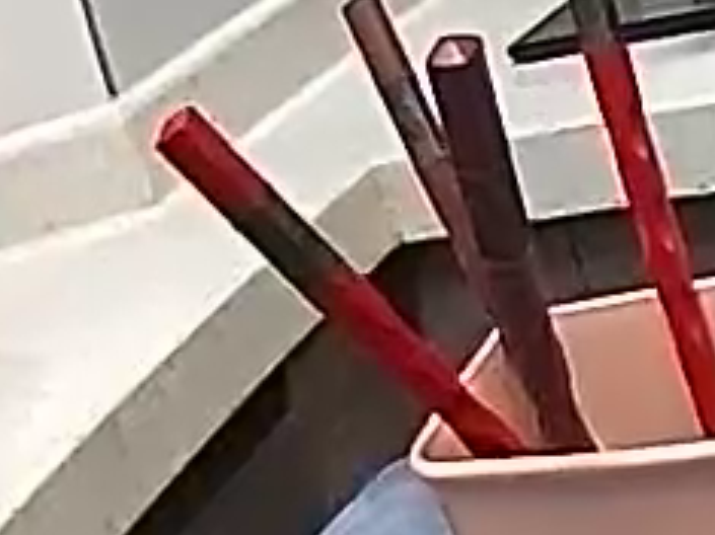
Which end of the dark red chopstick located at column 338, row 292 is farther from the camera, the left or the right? right
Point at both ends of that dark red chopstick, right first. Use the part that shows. column 519, row 464 and column 164, row 118
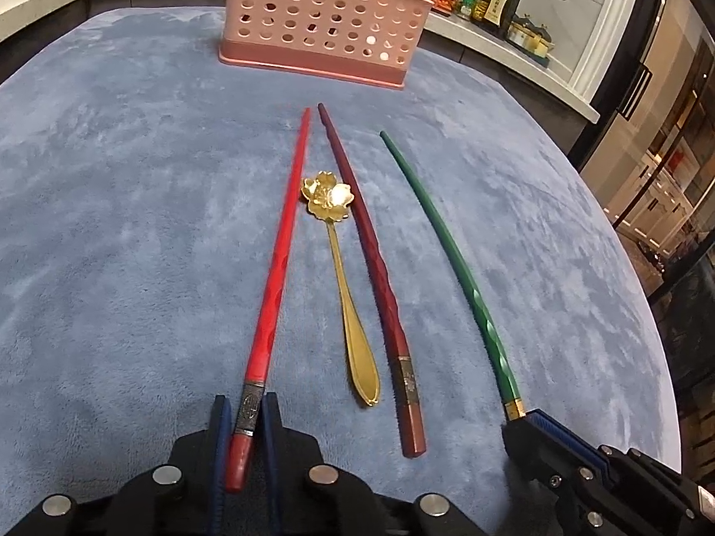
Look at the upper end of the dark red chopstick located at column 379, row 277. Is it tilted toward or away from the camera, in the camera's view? away
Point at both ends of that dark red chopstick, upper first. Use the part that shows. column 319, row 103 and column 416, row 457
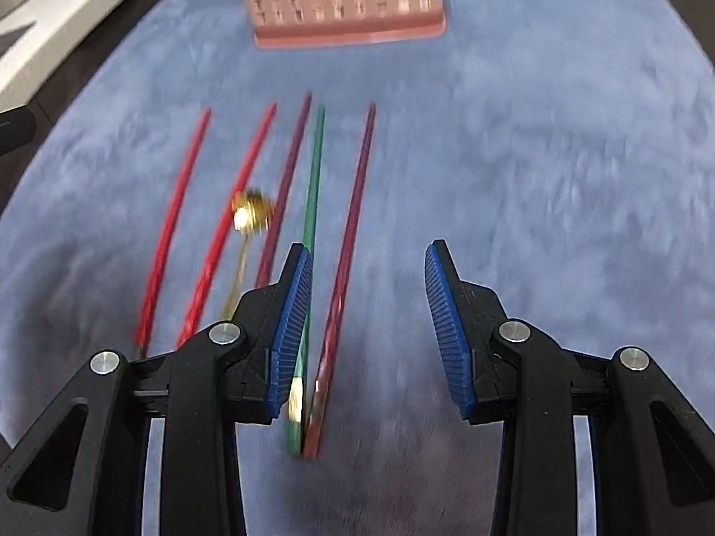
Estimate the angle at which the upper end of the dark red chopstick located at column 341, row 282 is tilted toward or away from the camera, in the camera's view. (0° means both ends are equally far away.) away by 26°
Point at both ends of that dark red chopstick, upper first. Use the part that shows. column 373, row 103 and column 309, row 458
